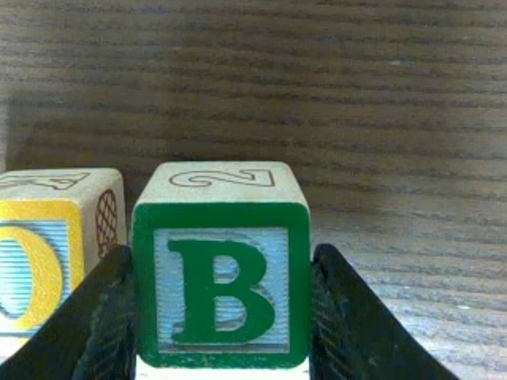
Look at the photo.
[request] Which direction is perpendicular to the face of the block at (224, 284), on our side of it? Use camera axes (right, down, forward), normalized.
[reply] x=0.02, y=0.14, z=-0.99
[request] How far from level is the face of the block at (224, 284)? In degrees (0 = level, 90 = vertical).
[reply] 5 degrees.
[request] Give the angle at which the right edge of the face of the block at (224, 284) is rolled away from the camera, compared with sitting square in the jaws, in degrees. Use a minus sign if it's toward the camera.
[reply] -4
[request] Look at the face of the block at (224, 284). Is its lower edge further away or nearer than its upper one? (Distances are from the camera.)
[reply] Further away.
